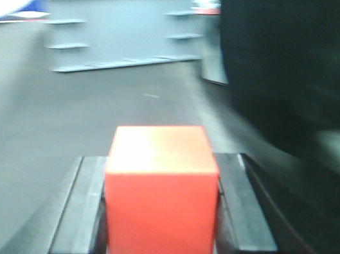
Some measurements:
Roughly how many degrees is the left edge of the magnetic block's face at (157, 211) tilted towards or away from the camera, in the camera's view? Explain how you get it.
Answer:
Normal (right, down, forward): [0.06, 0.41, -0.91]
Result: towards by 2°
